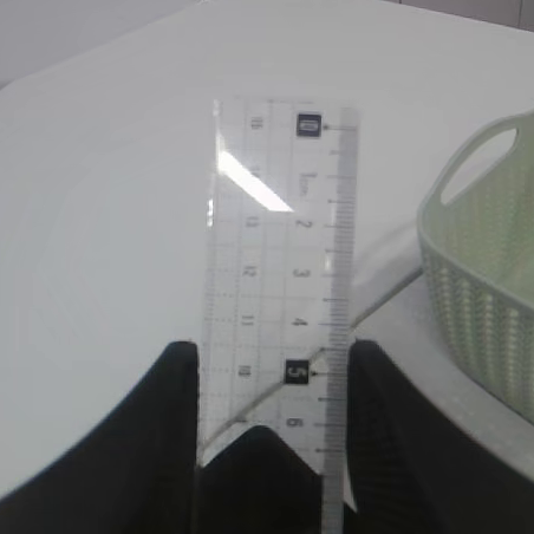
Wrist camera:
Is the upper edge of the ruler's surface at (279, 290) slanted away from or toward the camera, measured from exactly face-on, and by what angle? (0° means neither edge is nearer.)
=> toward by 9°
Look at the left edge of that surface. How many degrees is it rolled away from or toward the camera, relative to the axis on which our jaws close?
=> away by 2°
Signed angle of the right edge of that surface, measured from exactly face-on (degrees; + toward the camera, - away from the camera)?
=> 1
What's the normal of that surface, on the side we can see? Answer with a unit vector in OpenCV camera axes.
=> [-0.03, 0.13, -0.99]
